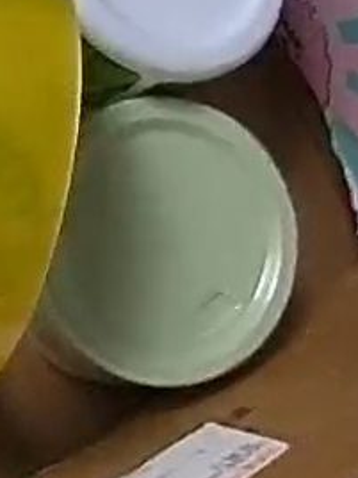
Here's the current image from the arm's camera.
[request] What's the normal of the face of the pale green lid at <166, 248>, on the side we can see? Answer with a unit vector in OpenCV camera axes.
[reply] [0.35, -0.10, -0.93]
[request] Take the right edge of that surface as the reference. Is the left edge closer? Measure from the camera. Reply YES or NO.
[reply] YES
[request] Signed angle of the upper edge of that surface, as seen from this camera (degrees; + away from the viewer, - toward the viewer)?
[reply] 5
